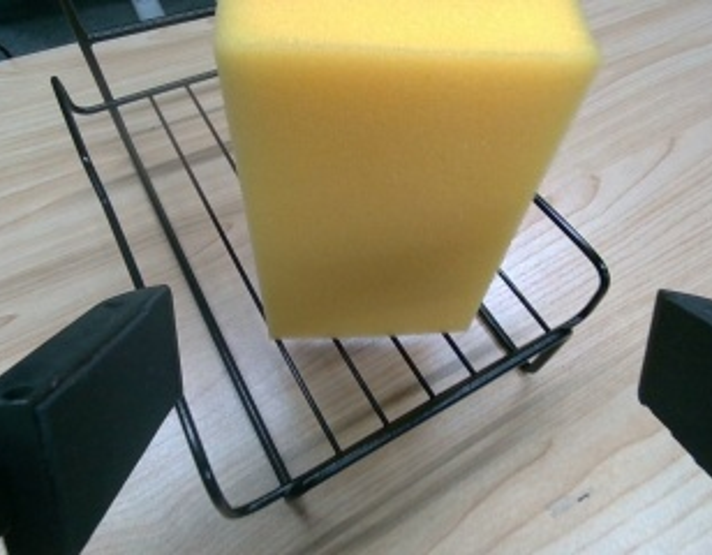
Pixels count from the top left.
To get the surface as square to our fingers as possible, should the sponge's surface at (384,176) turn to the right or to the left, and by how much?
Turn it to the left by 5°

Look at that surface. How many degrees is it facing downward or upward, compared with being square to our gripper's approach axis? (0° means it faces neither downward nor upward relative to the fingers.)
Downward by 38°

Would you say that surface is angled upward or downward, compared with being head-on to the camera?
Downward

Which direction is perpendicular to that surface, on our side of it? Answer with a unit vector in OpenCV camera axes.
x=0.06, y=0.82, z=-0.56

